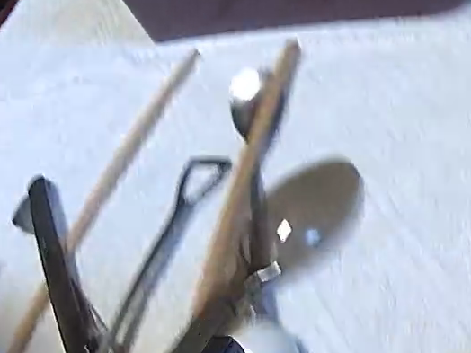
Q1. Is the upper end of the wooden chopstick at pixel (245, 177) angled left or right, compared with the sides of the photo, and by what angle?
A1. right by 17°

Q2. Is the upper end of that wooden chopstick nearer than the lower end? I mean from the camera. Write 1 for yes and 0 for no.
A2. 0

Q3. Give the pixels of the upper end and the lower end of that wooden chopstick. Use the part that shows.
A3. (293, 39) and (205, 318)

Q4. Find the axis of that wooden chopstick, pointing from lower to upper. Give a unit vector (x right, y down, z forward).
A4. x=0.27, y=-0.83, z=0.48

